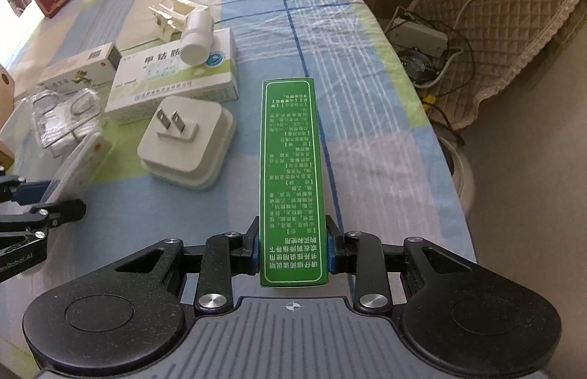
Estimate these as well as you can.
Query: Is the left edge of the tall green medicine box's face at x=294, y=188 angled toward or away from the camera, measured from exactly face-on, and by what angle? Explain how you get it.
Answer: Normal (right, down, forward): [-0.02, -0.30, -0.95]
Result: 1 deg away from the camera
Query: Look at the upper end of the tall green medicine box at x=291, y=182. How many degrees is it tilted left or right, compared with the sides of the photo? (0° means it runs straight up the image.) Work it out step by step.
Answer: Ends: upper x=288, y=77; lower x=294, y=286
Result: 1 deg left
